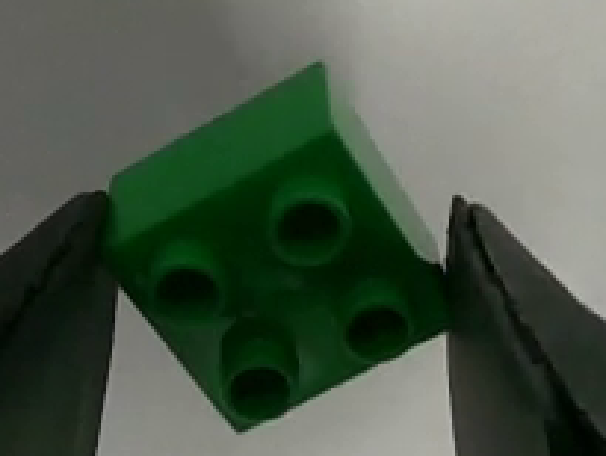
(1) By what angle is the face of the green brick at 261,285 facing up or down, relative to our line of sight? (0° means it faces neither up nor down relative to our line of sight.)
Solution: Down by 34°.
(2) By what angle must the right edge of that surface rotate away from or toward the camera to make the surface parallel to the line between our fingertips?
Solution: Turn it toward the camera by 5°.
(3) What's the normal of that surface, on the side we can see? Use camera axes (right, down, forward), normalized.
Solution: x=0.06, y=0.52, z=-0.85
